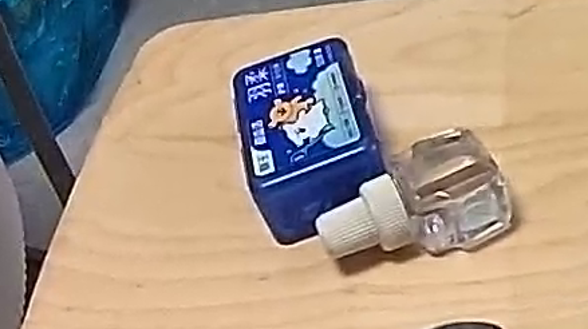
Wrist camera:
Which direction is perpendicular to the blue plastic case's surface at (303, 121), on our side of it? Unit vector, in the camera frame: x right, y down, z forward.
(-0.30, -0.74, -0.60)

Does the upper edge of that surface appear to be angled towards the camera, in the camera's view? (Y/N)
N

